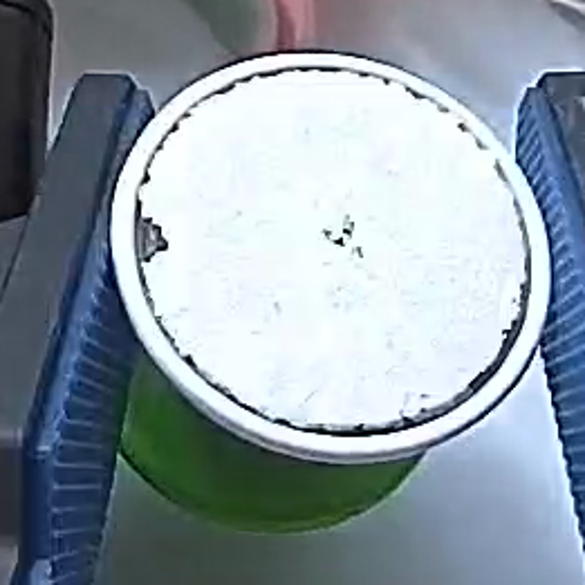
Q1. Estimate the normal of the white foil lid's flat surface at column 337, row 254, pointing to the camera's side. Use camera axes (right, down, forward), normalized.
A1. x=0.15, y=-0.36, z=-0.92

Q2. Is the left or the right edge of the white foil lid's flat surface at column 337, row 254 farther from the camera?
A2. Right.

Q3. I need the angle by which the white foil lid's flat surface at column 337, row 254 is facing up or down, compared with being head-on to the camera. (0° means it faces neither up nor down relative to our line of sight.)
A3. Up by 23 deg.

